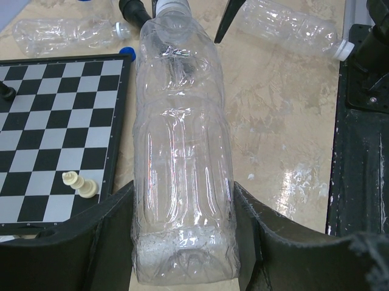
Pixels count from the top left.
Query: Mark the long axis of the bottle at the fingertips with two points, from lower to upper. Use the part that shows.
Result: (x=182, y=284) and (x=179, y=0)
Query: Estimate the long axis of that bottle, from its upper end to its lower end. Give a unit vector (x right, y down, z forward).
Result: (0.03, 0.92, -0.39)
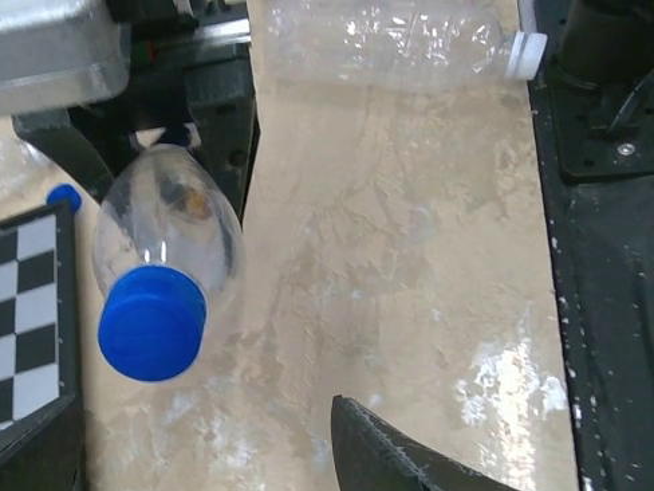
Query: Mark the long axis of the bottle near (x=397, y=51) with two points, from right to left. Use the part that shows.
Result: (x=543, y=54) and (x=267, y=49)
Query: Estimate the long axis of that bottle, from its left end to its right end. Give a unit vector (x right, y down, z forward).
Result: (0.91, 0.20, -0.36)
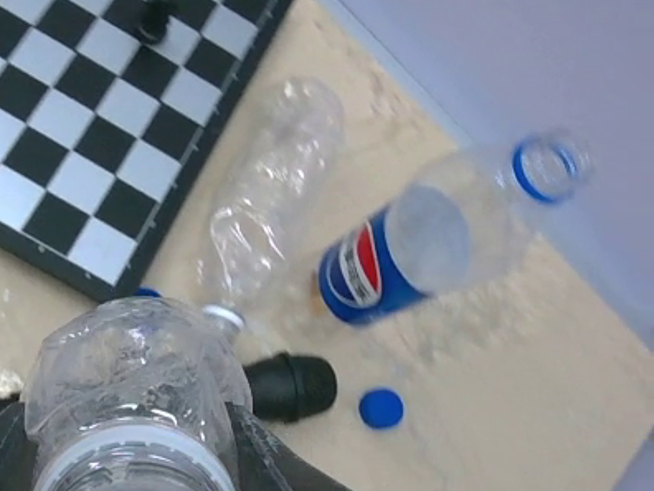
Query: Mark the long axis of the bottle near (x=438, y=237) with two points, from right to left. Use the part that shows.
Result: (x=587, y=149) and (x=313, y=310)
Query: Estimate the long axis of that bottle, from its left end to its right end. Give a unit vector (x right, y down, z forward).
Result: (0.55, -0.40, -0.73)
